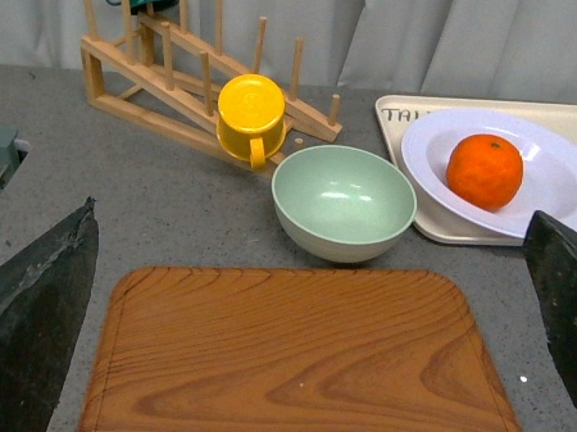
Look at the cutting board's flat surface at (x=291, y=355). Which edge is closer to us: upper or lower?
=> Lower
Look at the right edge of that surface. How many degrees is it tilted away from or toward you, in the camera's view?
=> 8 degrees away
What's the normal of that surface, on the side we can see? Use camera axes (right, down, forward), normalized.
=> x=0.10, y=-0.72, z=-0.68
